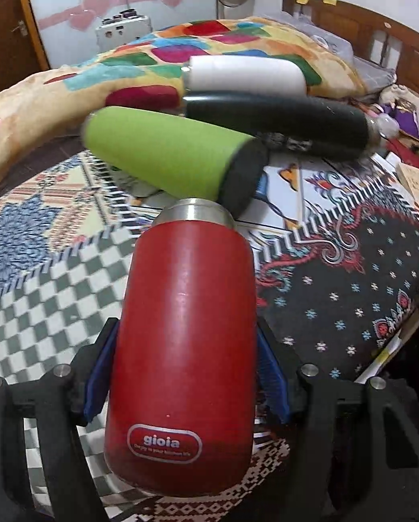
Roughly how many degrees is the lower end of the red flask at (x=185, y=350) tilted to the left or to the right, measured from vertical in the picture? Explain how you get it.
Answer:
Ends: lower (x=177, y=496); upper (x=193, y=199)
Result: 3 degrees left
